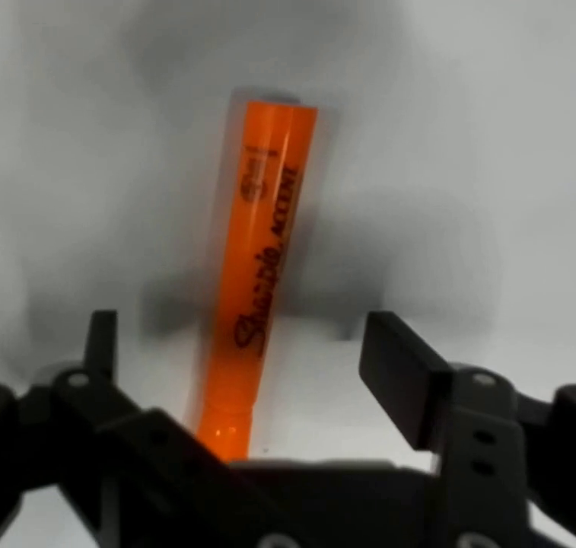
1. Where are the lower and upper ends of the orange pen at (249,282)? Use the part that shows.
(217,459) and (282,103)
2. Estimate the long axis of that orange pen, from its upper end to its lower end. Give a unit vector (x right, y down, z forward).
[-0.18, 0.93, 0.31]
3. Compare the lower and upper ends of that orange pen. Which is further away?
Lower.
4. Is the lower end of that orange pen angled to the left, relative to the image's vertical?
Yep.
